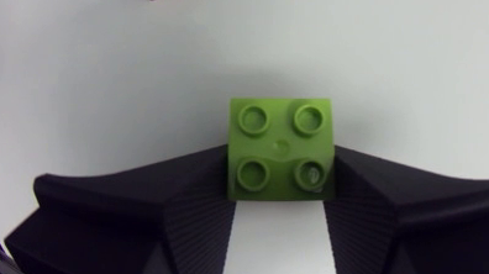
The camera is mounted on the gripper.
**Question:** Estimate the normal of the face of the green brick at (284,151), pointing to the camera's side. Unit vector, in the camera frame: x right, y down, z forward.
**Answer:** x=-0.07, y=-0.19, z=-0.98

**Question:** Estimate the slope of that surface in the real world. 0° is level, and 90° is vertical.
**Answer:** 2 degrees

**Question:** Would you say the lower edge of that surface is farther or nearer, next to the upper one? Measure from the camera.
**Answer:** Nearer

